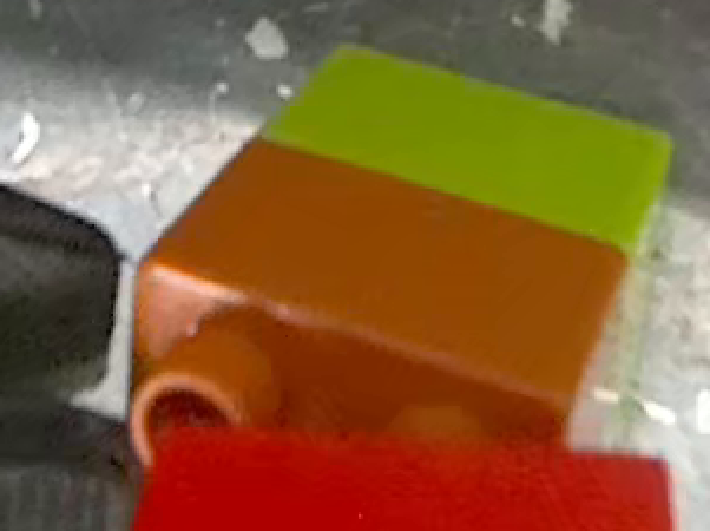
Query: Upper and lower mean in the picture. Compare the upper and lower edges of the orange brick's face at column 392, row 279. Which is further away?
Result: Upper
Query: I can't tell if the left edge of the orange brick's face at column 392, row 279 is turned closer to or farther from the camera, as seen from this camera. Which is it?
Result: Closer
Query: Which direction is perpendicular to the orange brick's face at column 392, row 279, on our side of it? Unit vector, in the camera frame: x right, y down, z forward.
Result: (0.09, -0.77, -0.63)
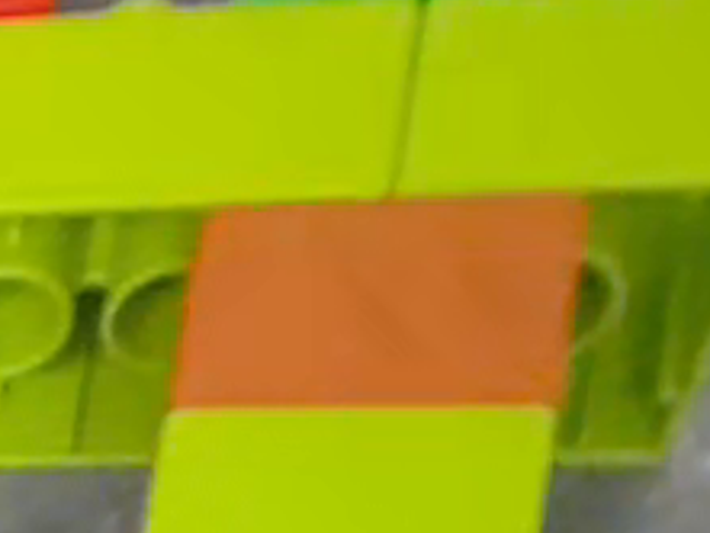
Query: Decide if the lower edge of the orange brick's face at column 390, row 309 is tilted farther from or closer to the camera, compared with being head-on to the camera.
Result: Closer
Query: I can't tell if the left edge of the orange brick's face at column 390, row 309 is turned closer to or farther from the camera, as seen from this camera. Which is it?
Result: Closer
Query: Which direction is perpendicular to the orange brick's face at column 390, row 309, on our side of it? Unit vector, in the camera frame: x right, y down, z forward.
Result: (0.12, -0.65, -0.75)
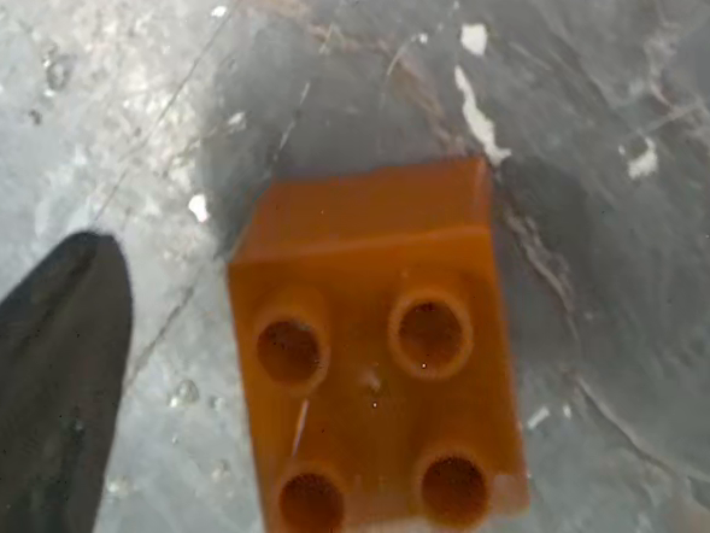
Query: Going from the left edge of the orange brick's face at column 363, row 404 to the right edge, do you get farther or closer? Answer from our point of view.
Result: Closer
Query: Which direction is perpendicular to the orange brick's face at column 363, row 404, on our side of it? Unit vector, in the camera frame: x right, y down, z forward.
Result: (-0.13, 0.46, -0.88)
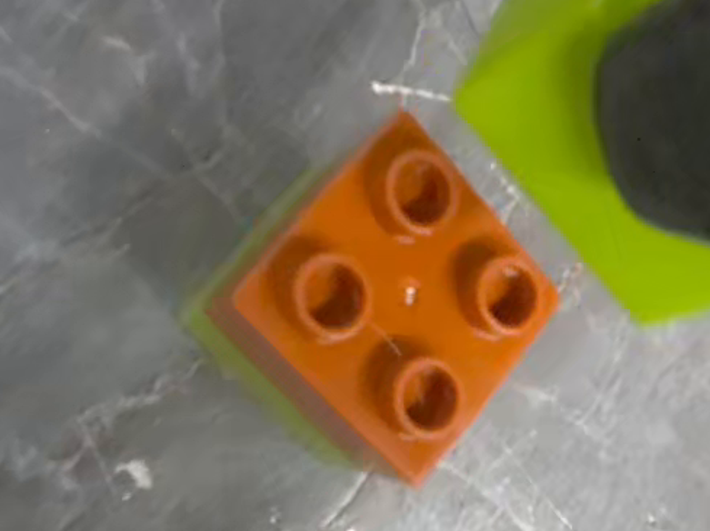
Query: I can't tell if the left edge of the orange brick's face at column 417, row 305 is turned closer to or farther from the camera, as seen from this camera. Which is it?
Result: Closer
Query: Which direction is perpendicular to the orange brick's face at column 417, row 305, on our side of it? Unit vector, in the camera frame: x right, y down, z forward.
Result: (0.23, -0.09, -0.97)
